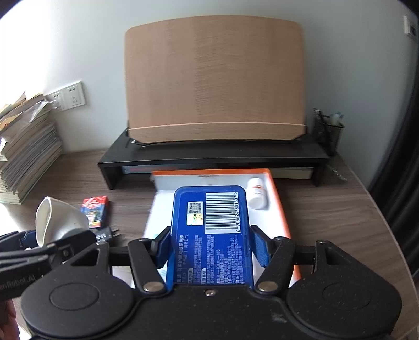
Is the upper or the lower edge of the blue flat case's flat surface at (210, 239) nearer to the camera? lower
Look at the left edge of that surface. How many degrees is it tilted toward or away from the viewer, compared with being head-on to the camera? away by 3°
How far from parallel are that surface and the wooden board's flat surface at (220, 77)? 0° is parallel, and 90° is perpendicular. 62°
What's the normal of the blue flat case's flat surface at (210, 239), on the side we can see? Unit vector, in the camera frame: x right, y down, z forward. (-0.05, -0.66, -0.75)
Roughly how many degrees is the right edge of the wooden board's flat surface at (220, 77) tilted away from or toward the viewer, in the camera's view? 0°
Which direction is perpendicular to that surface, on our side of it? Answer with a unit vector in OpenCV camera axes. (-0.06, 0.36, -0.93)
